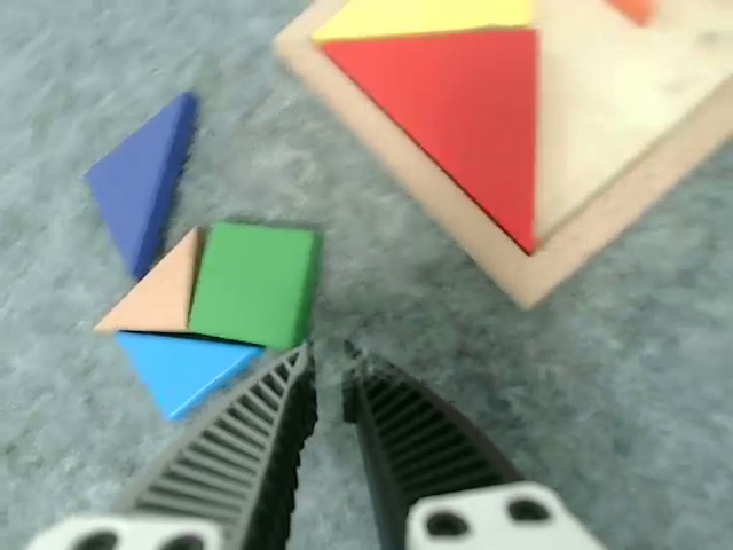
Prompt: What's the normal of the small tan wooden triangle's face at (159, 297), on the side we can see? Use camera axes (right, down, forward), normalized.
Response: x=-0.31, y=-0.27, z=-0.91

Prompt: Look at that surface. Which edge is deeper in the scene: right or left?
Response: Left

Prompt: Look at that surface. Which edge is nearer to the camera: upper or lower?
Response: Lower

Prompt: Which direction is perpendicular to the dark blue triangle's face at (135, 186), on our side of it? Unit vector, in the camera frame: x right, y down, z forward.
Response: x=-0.31, y=-0.11, z=-0.94

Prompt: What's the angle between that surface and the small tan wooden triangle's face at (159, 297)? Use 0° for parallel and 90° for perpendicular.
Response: 10 degrees

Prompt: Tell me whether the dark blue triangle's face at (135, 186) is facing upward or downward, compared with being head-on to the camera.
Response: Up

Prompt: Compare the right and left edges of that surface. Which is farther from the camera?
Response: Left

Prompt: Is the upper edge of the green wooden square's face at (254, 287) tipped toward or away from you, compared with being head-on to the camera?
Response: Away

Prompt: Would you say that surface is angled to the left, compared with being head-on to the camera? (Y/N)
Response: Y

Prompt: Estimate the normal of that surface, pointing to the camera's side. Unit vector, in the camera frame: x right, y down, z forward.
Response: x=-0.23, y=-0.22, z=-0.95

